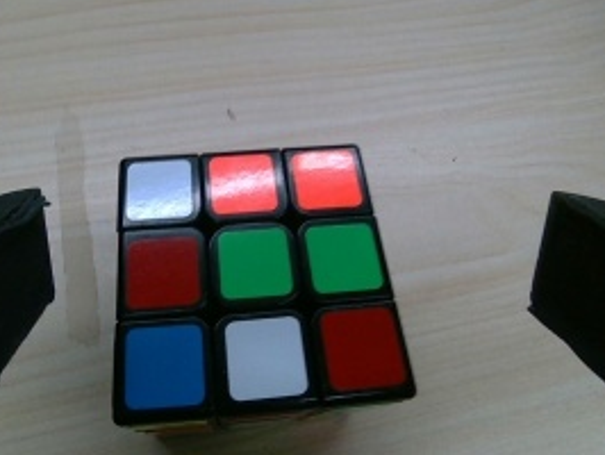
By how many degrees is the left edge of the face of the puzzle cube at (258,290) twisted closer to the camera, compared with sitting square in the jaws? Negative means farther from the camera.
1
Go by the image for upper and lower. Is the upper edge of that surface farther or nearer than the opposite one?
farther
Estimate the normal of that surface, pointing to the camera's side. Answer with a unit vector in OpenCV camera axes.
x=0.12, y=-0.38, z=-0.92
